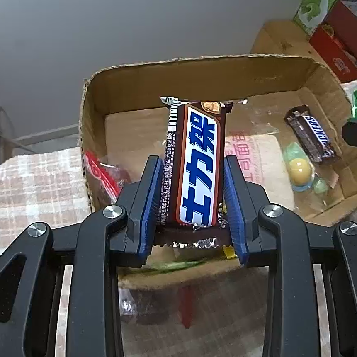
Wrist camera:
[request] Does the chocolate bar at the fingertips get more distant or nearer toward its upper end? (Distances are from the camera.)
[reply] more distant
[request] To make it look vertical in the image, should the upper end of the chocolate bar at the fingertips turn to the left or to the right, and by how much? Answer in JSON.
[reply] {"turn": "left", "degrees": 1}
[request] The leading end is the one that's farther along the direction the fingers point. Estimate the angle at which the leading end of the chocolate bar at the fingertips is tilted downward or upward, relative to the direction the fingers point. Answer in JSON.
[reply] {"direction": "up", "degrees": 44}
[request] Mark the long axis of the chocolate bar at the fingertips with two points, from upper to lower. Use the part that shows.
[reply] (194,98) and (192,246)
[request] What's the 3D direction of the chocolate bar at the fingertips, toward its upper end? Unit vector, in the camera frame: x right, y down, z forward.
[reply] (0.04, -0.98, 0.22)
